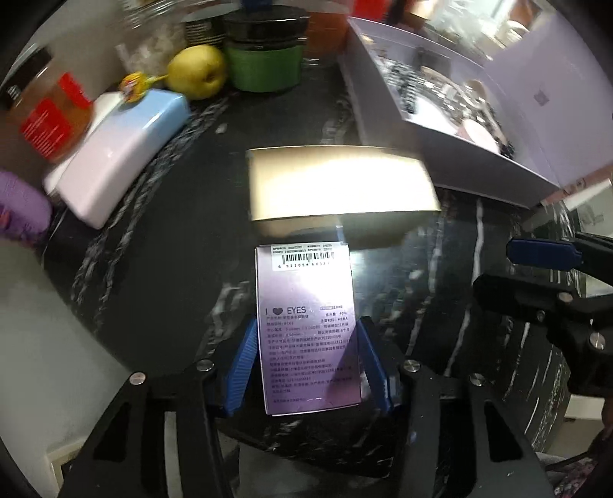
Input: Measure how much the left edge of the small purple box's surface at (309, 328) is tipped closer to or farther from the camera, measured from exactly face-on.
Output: closer to the camera by 7 degrees
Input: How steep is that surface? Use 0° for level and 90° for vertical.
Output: 0 degrees
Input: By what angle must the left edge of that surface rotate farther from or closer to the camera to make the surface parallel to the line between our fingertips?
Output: turn it farther from the camera by 5 degrees
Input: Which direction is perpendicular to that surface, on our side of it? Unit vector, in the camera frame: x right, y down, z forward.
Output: x=0.11, y=-0.29, z=-0.95
